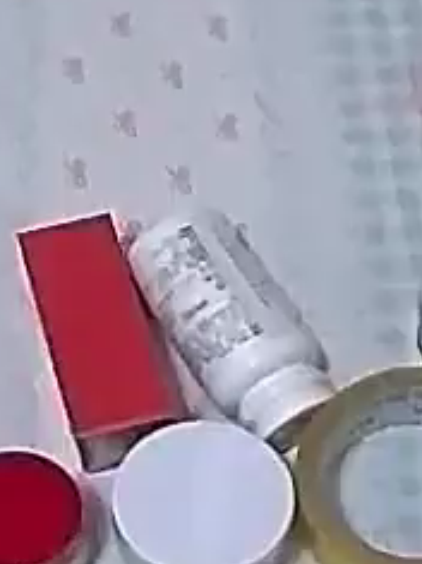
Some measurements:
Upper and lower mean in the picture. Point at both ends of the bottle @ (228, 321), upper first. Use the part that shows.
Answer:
(159, 218) and (298, 423)
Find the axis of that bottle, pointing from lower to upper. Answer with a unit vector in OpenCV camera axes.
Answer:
x=-0.51, y=-0.79, z=0.34
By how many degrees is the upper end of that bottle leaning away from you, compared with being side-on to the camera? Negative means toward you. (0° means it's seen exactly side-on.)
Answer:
18
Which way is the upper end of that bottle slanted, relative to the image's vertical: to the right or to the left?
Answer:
Left.
